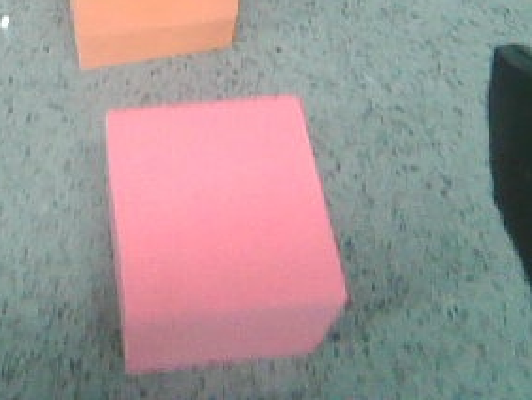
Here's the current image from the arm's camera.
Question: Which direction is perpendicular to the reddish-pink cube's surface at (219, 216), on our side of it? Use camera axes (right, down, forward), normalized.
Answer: [0.12, -0.35, -0.93]

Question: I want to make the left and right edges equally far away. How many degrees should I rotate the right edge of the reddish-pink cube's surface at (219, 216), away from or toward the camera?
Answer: Turn it 4° toward the camera

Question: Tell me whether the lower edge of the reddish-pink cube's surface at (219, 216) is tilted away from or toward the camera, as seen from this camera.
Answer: Toward

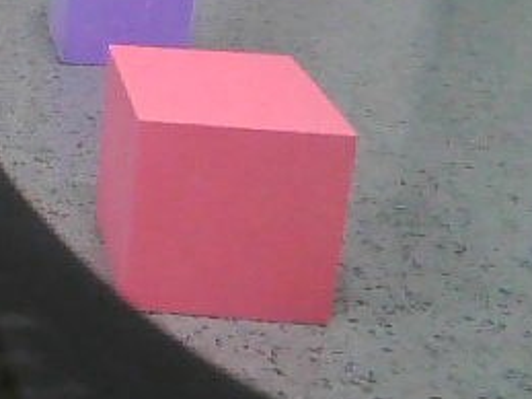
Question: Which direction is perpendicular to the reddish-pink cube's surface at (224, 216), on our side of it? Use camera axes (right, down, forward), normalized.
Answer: [0.20, 0.49, -0.85]

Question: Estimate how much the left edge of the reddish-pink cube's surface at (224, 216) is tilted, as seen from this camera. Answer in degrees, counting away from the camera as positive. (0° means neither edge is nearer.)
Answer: -11

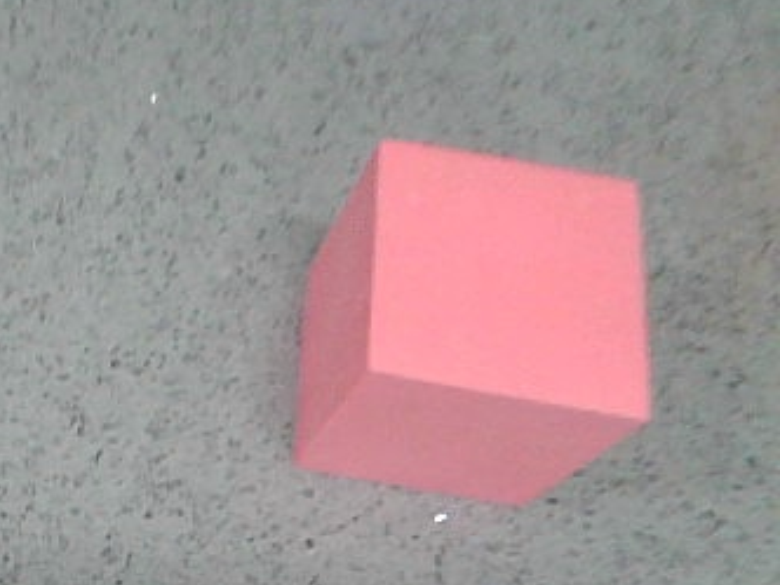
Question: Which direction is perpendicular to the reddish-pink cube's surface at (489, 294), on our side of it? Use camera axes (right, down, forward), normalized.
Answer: [0.31, -0.48, -0.82]

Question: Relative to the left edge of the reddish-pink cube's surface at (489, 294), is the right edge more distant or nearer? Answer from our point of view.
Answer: More distant

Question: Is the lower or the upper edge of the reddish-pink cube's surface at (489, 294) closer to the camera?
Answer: Lower

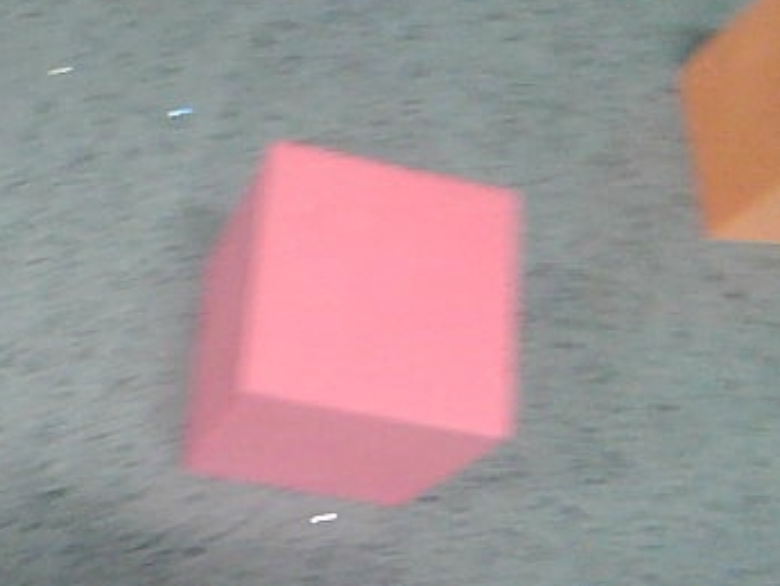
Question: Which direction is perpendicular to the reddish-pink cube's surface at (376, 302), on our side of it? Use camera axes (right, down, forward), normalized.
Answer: [0.36, -0.41, -0.84]

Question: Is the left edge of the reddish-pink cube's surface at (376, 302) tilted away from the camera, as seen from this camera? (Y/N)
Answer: N

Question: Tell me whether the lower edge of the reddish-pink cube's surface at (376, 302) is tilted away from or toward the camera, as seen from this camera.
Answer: Toward

